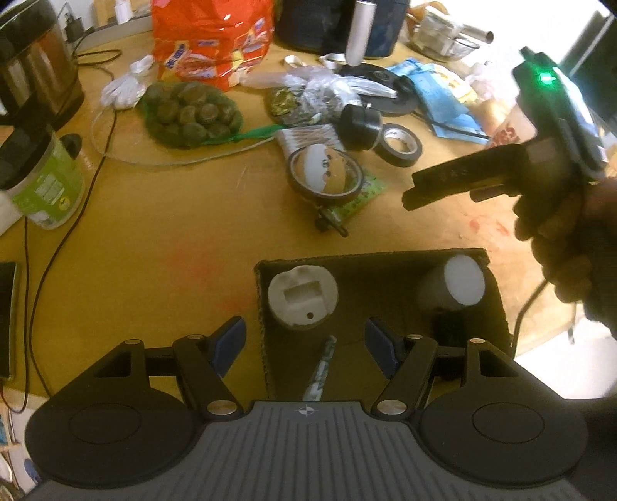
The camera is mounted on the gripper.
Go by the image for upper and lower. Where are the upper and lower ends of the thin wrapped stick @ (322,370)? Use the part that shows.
(333,336) and (310,403)

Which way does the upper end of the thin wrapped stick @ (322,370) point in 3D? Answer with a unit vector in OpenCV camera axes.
x=0.26, y=-0.37, z=0.89

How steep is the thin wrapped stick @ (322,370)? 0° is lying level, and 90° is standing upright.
40 degrees

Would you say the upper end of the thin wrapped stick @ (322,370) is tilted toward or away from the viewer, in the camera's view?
away

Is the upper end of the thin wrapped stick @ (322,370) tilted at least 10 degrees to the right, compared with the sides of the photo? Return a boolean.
true

